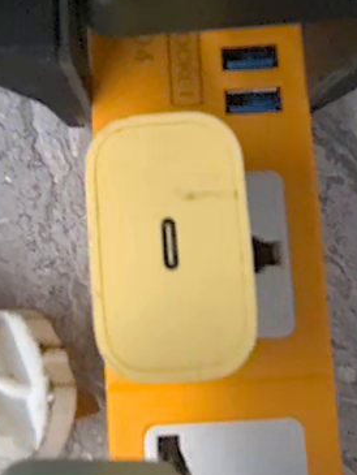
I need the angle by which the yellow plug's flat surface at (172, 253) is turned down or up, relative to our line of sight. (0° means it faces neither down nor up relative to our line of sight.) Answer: Up by 3 degrees.
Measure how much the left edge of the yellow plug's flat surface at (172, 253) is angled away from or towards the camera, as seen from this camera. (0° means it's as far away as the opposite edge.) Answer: Towards by 4 degrees.
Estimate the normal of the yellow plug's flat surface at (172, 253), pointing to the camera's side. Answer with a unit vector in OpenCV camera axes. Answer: [0.07, -0.07, -1.00]
